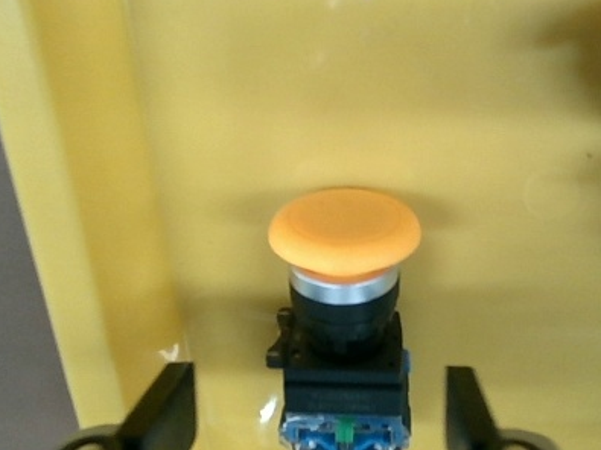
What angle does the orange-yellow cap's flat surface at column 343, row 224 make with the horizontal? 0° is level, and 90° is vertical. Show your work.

Normal (right, down, forward): x=-0.04, y=-0.83, z=-0.56
Up: x=-0.13, y=0.40, z=-0.91
Result: 80°

